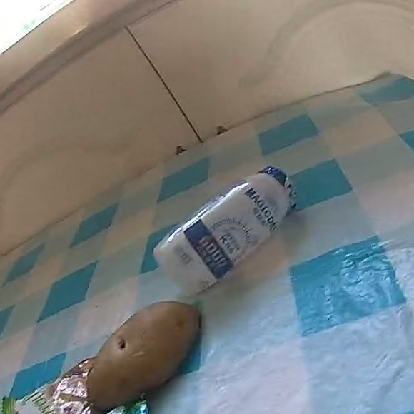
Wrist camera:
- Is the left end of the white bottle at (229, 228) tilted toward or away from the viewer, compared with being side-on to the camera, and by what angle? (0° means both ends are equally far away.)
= Toward by 20°
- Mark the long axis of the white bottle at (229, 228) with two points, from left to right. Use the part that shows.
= (170, 279) and (290, 178)
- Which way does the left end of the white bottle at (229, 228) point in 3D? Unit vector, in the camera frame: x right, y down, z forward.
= [-0.73, 0.61, -0.32]
